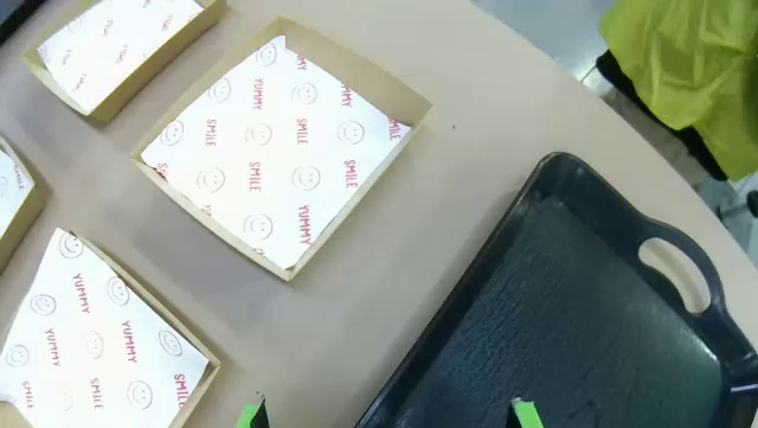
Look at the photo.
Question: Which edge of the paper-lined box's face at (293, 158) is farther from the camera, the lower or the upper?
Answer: the upper edge

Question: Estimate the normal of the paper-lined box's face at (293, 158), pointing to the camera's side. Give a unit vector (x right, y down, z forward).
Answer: (0.12, -0.33, -0.94)

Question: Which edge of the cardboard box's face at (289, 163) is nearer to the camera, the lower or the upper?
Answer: the lower edge

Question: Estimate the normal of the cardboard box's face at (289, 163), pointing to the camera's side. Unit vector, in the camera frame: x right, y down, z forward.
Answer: (0.12, -0.32, -0.94)

